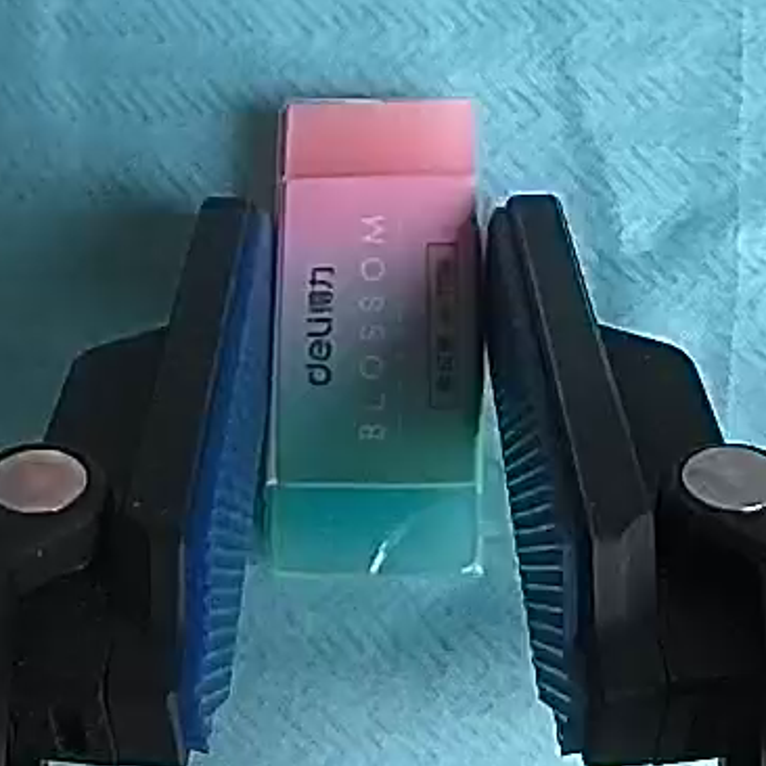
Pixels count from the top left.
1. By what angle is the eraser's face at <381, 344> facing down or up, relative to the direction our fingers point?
up by 42 deg
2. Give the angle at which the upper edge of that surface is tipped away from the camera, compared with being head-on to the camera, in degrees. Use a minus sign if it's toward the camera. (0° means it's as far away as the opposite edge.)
8
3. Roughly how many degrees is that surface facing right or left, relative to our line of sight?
right by 1 deg
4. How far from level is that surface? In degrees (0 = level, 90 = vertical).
8 deg
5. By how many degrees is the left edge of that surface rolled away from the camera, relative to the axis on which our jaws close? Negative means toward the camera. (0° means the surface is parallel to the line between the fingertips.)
0
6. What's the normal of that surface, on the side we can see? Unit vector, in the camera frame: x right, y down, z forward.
x=0.01, y=-0.11, z=-0.99
